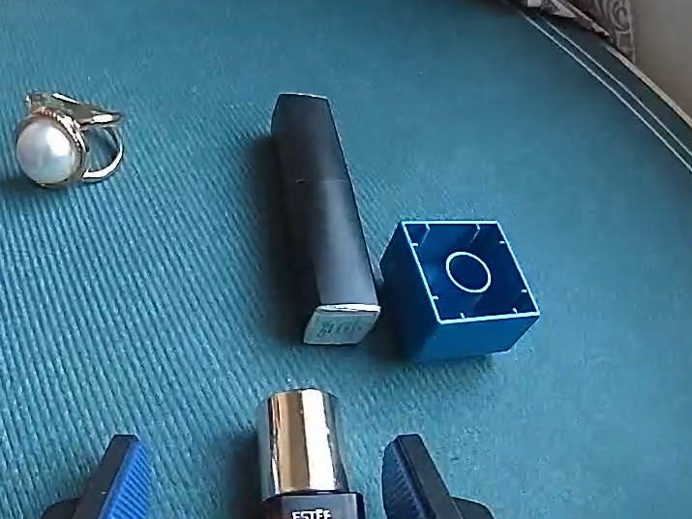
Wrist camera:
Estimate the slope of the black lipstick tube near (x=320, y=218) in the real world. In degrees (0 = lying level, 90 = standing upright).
1°
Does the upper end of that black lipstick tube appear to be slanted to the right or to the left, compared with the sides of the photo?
To the left
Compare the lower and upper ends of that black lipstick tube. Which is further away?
The upper end
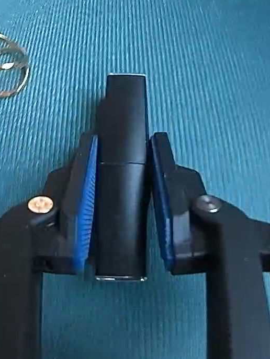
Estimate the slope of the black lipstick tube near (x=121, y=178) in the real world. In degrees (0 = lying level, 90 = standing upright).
4°
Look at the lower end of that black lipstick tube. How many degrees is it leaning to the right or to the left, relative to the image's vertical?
2° to the left
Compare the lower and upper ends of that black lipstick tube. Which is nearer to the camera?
The lower end
